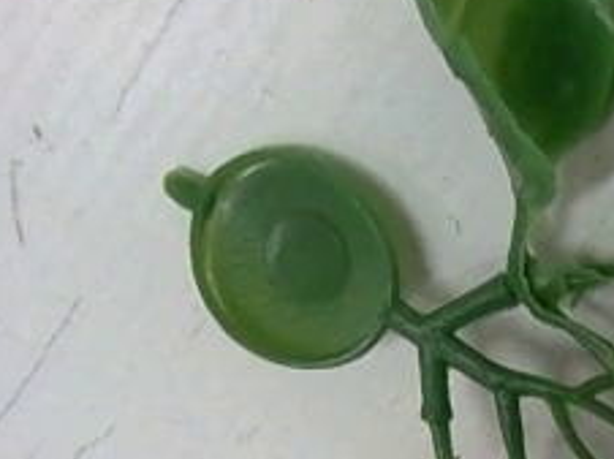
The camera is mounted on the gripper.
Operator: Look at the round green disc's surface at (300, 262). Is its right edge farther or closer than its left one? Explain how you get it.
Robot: Normal (right, down, forward): x=-0.40, y=0.38, z=-0.84
Result: closer
